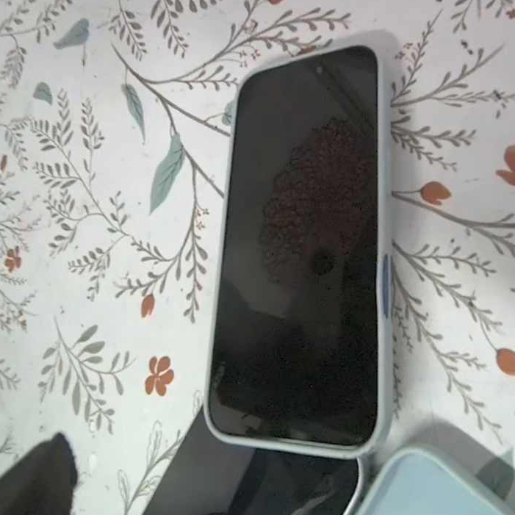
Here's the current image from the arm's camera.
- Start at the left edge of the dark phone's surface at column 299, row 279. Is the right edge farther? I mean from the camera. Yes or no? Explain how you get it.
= Normal (right, down, forward): (-0.54, -0.18, -0.82)
Result: No
